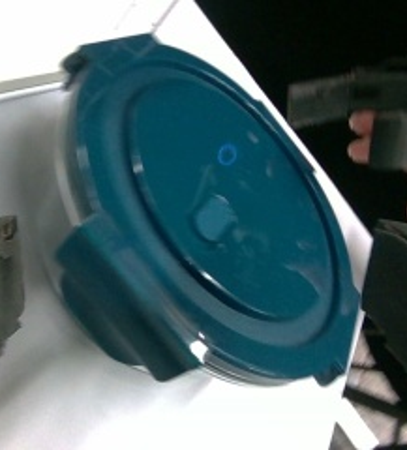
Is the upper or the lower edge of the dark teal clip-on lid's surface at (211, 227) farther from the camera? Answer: Upper.
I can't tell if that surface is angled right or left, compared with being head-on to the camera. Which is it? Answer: Right.
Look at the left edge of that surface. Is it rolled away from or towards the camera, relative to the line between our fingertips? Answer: Towards.
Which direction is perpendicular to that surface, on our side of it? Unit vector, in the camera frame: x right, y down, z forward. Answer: [0.66, -0.44, -0.61]
